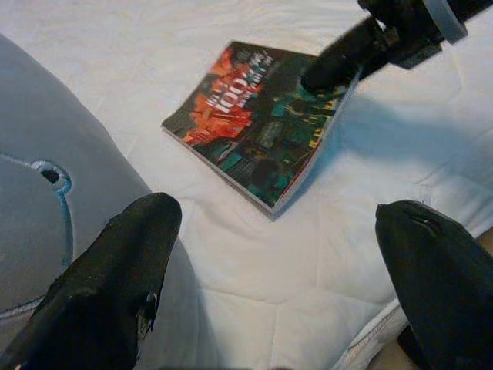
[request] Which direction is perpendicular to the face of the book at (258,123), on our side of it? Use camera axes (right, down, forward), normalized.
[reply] (-0.58, -0.31, -0.76)
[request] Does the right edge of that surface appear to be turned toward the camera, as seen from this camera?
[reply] Yes.
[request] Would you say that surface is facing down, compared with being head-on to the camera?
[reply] No.
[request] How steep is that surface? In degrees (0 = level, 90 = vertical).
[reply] 28 deg.
